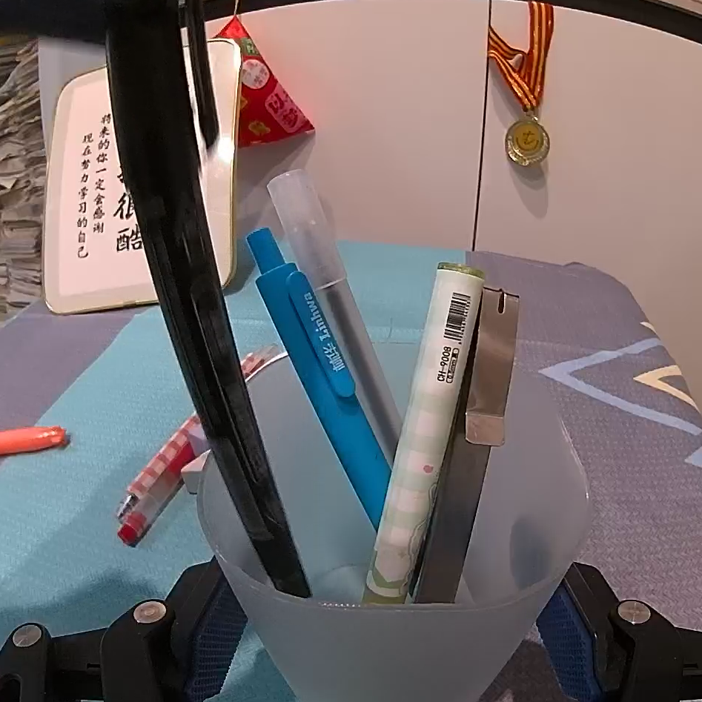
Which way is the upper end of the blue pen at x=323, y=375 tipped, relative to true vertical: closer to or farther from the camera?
farther
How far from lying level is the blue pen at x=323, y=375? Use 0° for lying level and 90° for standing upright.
56 degrees
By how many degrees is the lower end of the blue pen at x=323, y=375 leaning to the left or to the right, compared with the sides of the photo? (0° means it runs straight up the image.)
24 degrees right
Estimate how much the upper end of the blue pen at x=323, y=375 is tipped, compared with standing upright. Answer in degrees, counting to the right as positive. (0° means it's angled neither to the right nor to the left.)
-22
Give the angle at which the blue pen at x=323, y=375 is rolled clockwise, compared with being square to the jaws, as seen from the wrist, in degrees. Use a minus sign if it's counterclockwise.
-23
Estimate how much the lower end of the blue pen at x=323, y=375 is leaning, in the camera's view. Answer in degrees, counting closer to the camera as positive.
-6
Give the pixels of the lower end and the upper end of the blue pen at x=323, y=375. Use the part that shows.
x=390, y=521 and x=261, y=229
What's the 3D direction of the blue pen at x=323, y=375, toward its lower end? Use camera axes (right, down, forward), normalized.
(0.40, 0.92, 0.07)
